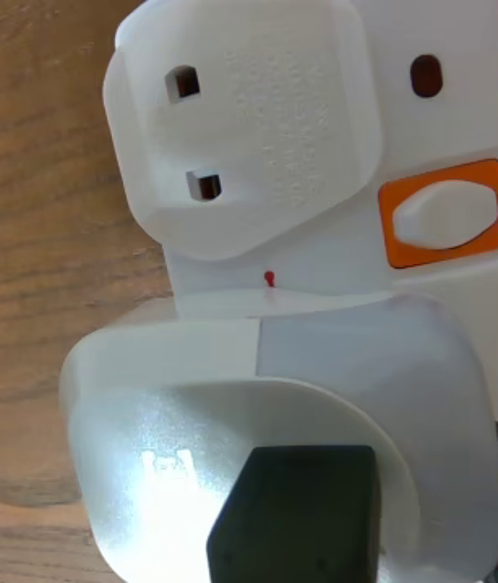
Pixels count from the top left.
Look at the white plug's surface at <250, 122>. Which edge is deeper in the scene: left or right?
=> left
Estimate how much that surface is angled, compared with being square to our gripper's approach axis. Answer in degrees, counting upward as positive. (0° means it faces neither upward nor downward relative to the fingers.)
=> 9
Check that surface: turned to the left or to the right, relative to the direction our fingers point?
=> left
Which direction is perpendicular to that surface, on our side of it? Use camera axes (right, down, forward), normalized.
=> [-0.28, 0.25, -0.93]
